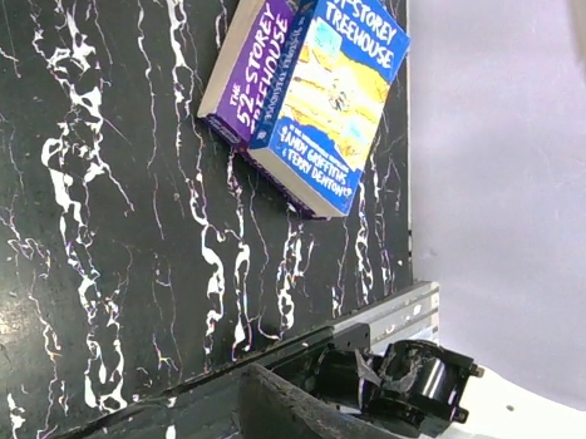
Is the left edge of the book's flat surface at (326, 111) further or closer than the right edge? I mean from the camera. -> closer
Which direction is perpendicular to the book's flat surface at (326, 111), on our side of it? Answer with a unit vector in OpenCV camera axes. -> x=0.77, y=0.02, z=-0.63
